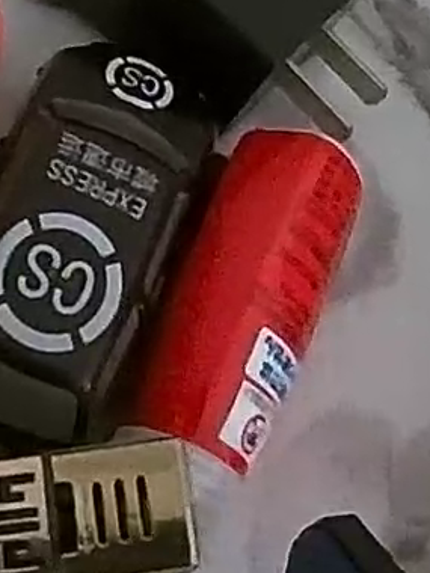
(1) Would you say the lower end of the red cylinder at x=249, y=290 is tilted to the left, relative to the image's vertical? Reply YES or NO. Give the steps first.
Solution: Ends: lower x=181, y=447; upper x=309, y=130
Result: YES
